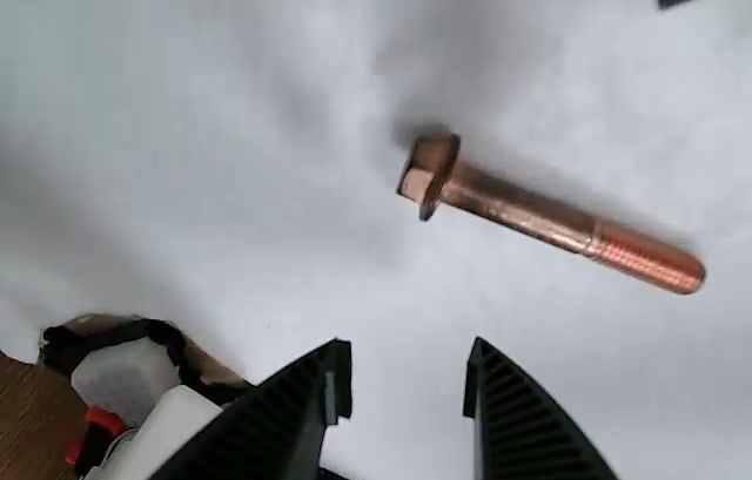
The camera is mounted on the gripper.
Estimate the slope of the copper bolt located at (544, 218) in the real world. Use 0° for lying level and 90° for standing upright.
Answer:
2°
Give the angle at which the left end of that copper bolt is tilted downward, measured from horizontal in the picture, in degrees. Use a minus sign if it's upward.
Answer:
-22
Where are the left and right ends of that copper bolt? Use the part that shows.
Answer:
(407, 162) and (702, 282)
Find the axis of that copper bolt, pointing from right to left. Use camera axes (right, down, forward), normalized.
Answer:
[-0.93, -0.38, 0.01]
